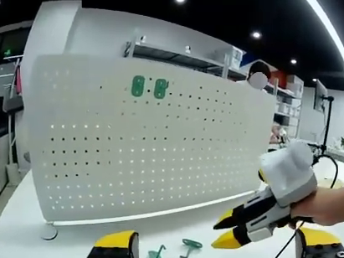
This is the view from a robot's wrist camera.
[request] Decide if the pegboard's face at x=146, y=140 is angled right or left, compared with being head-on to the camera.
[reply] Right.
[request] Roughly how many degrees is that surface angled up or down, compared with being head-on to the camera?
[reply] Down by 12°.
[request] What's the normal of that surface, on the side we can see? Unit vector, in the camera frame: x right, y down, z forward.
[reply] x=0.39, y=0.16, z=-0.91
